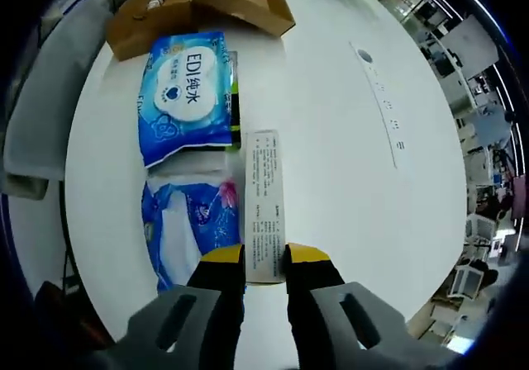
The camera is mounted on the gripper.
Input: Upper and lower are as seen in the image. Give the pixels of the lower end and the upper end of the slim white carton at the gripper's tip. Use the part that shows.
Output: x=266, y=284 and x=261, y=130
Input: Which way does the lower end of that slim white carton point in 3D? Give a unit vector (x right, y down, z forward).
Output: (0.04, 0.96, -0.28)
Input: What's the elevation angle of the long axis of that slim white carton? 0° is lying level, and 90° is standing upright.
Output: 12°
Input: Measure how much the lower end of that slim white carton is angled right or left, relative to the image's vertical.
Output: 2° right
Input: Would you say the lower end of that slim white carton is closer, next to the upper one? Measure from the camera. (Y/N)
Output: Y
